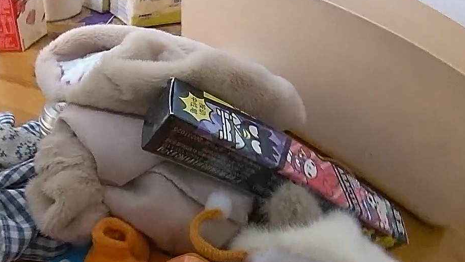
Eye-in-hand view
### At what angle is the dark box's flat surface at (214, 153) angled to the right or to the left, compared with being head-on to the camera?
2° to the left

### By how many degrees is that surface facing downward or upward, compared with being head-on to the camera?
46° downward

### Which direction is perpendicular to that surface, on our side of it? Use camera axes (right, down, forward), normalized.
x=0.00, y=0.68, z=-0.73

